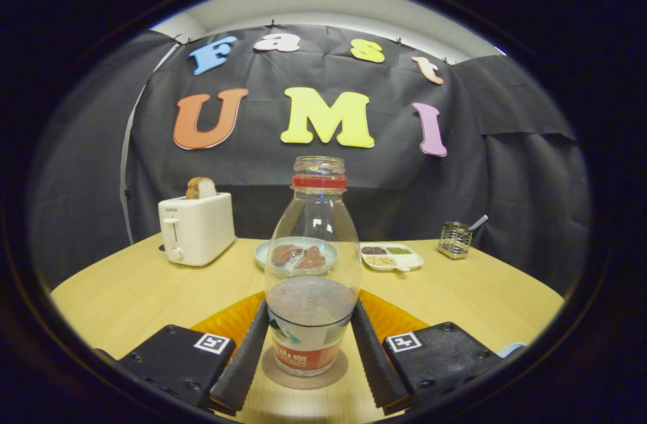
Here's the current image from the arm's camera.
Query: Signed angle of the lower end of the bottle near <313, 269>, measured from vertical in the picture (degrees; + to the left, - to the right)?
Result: 6
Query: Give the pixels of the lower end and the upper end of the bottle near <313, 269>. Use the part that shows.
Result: <300, 376> and <323, 156>
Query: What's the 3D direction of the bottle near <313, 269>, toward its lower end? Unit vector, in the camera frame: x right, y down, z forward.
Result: x=-0.08, y=1.00, z=-0.03
